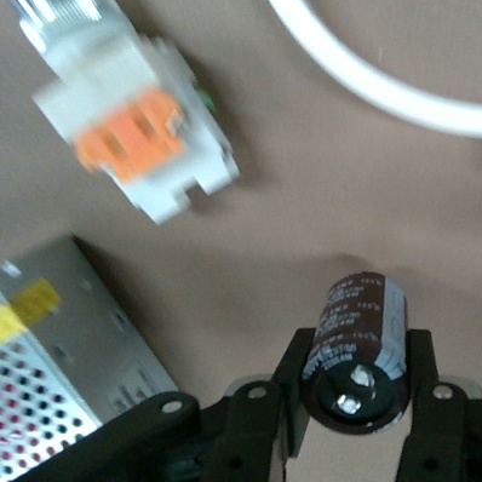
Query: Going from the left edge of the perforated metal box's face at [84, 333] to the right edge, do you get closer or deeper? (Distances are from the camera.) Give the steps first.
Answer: Normal (right, down, forward): (0.81, -0.41, -0.42)
Result: Deeper
